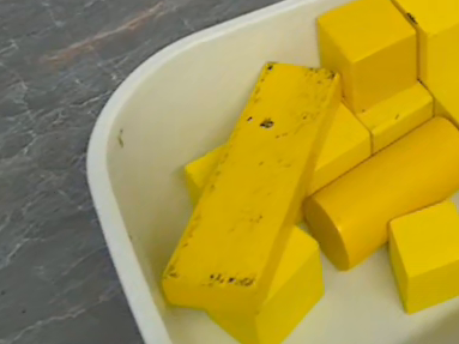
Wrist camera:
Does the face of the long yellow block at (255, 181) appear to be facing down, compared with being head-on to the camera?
No.
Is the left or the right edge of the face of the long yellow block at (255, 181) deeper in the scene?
Left.
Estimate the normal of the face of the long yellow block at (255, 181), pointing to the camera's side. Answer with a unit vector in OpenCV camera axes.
[-0.15, -0.60, -0.79]
